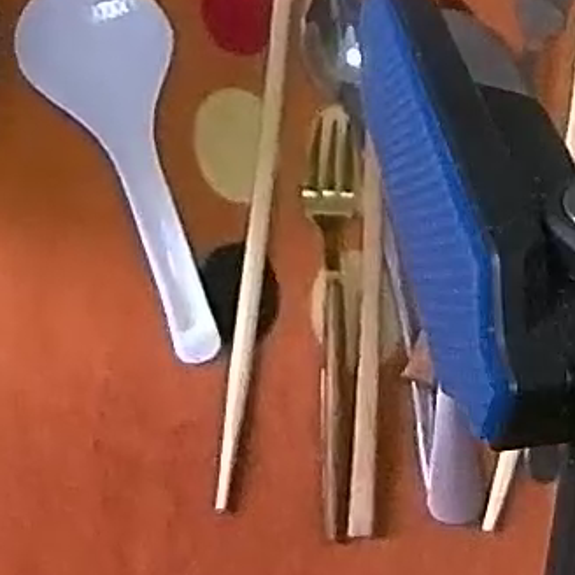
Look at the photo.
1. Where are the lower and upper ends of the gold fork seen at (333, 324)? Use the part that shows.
(333, 540) and (327, 106)
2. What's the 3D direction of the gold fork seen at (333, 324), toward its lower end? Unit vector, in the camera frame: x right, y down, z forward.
(0.01, 0.96, -0.28)
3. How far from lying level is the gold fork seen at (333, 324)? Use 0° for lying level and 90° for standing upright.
1 degree
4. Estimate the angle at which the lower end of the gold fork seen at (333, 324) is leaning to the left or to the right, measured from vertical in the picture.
to the right by 1 degree
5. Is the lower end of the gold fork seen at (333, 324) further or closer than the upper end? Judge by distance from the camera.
closer
